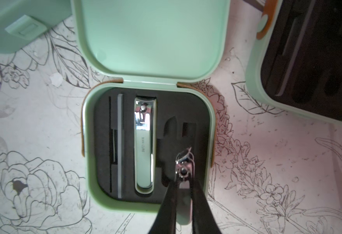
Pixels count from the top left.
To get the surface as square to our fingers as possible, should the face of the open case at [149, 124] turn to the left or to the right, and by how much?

Turn it 3 degrees left

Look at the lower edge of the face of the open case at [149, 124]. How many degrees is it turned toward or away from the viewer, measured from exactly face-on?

17 degrees away

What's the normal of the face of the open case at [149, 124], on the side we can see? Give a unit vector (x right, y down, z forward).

[-0.05, 0.24, -0.97]

